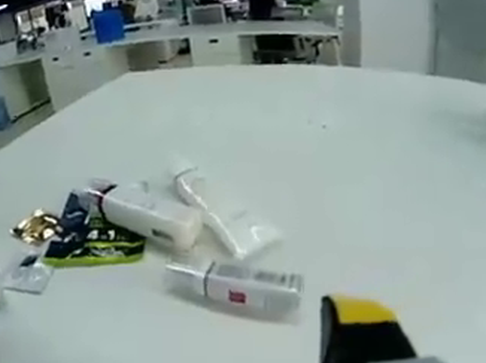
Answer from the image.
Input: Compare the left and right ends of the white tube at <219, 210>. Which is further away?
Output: The left end
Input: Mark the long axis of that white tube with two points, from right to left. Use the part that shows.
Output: <266, 253> and <171, 167>
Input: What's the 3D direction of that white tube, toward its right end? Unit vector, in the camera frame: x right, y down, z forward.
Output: (0.65, 0.48, -0.59)
